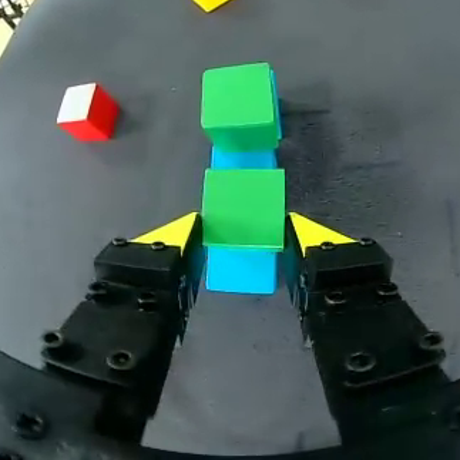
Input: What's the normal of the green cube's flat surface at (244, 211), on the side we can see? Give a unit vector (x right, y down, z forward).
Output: (-0.17, -0.12, -0.98)
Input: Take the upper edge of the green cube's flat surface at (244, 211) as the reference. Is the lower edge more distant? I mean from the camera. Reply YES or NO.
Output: NO
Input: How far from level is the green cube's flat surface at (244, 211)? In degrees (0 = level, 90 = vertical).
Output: 4 degrees
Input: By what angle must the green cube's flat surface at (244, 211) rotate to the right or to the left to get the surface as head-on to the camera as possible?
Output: turn it 7 degrees right
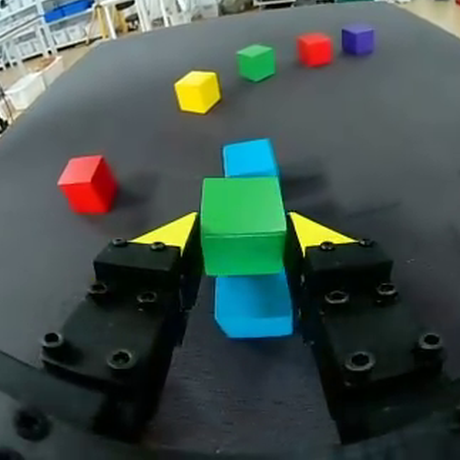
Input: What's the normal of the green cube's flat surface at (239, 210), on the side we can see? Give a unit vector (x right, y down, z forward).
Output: (-0.06, -0.64, -0.76)
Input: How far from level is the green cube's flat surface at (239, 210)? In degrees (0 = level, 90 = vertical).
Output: 8 degrees
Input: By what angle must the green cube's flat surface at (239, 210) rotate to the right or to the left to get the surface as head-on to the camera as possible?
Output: turn it 3 degrees right
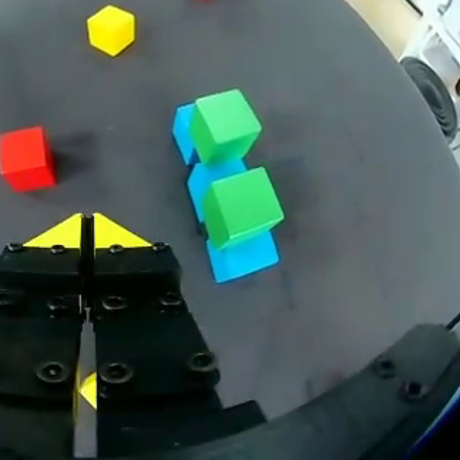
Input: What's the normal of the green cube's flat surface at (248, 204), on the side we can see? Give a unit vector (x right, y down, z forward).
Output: (0.30, -0.24, -0.92)
